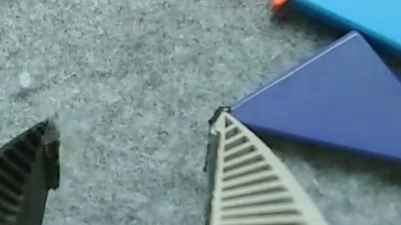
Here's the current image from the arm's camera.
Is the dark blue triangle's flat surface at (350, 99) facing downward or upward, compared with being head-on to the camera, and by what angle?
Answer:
Up by 6°
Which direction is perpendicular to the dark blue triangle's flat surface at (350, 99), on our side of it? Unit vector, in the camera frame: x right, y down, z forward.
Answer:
x=0.02, y=-0.06, z=-1.00
